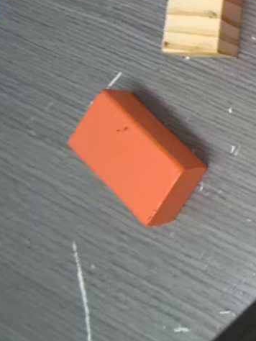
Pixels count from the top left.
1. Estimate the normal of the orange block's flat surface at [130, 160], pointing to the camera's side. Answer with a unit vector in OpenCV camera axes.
(-0.74, 0.03, -0.67)
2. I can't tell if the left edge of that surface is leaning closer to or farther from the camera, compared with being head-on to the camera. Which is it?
Farther.
